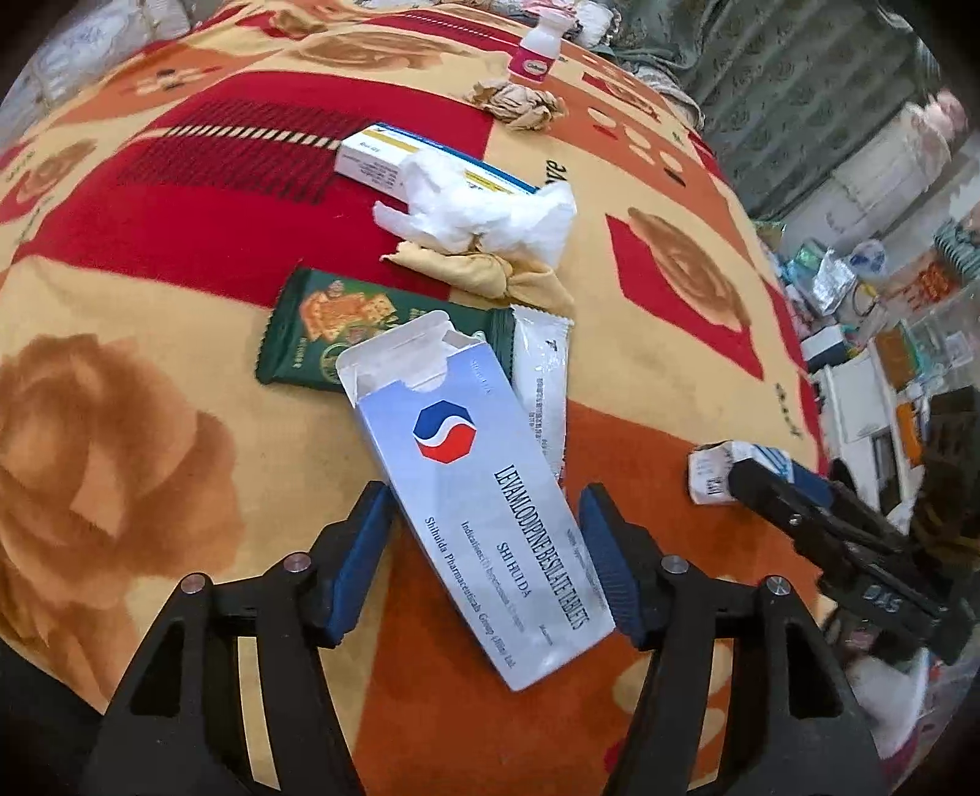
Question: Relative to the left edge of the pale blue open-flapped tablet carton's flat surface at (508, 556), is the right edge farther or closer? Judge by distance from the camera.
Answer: farther

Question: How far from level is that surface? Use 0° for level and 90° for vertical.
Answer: 14 deg

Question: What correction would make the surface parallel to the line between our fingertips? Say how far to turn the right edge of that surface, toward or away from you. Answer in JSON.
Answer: {"turn": "toward", "degrees": 12}

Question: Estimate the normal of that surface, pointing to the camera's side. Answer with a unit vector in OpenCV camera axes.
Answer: (0.24, -0.19, -0.95)

